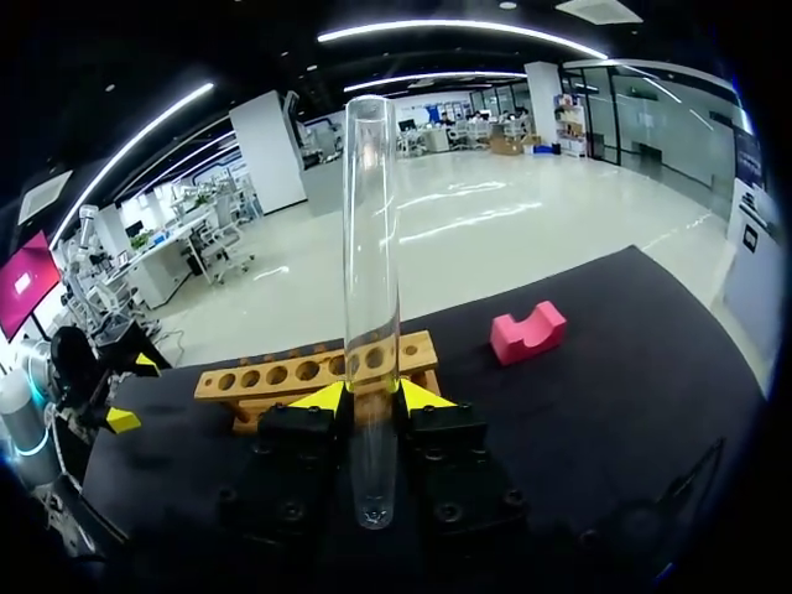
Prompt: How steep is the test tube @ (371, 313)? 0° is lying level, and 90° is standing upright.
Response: 55°

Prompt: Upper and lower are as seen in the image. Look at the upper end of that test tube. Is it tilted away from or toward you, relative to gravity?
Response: Away from me

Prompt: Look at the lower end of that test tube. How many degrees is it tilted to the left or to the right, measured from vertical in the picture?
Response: 0°

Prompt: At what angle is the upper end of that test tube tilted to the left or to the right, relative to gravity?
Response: To the right by 22°

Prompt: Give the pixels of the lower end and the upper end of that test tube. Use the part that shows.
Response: (375, 529) and (372, 95)

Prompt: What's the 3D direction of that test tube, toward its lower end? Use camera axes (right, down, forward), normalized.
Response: (0.00, 1.00, 0.07)

